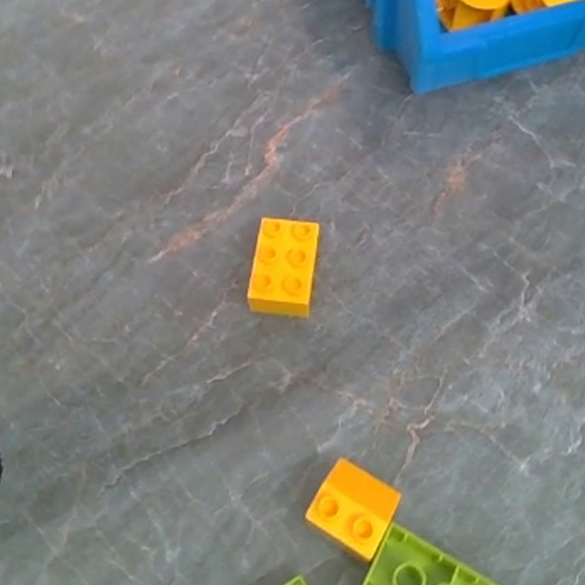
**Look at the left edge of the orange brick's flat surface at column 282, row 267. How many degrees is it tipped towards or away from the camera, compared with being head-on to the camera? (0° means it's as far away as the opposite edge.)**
3° away.

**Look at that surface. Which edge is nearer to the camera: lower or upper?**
Lower.

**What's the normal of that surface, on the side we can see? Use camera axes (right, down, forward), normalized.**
[-0.03, -0.39, -0.92]

